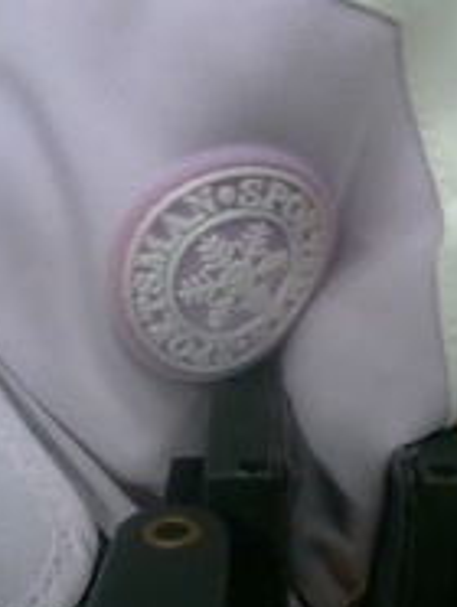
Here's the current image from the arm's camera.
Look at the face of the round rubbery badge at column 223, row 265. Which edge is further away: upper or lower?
The lower edge.

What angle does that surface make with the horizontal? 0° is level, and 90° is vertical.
59 degrees.

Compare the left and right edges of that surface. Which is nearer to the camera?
The left edge.

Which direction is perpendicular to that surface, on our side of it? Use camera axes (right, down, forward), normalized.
x=0.23, y=0.46, z=-0.86

